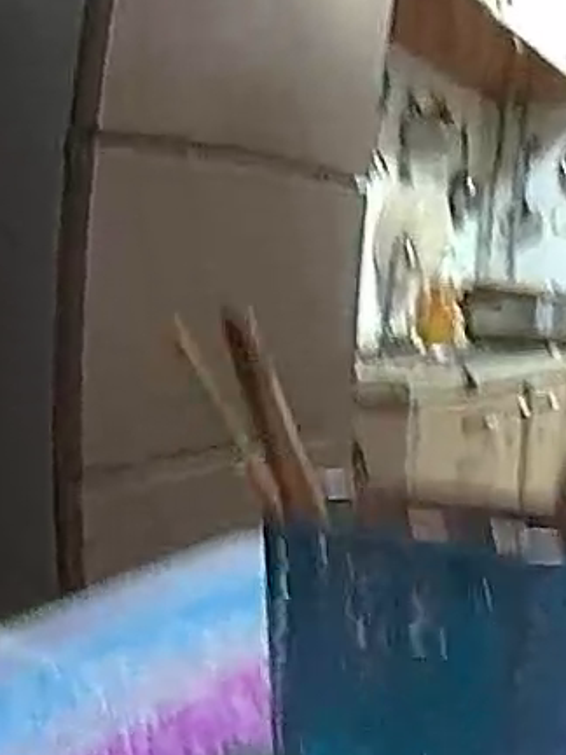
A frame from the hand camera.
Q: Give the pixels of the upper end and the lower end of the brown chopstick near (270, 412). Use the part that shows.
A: (232, 307) and (310, 516)
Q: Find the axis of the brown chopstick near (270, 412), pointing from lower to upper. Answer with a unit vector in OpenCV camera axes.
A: x=-0.32, y=-0.85, z=-0.41
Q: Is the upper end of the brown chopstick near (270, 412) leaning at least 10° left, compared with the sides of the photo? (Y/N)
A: Y
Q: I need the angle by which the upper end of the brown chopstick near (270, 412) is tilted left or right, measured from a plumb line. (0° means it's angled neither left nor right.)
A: left by 21°
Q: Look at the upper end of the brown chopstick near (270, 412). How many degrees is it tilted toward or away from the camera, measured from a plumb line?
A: toward the camera by 20°
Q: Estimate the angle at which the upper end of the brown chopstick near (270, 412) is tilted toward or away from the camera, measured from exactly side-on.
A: toward the camera by 26°
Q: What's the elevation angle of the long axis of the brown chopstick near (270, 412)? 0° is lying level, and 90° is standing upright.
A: 62°
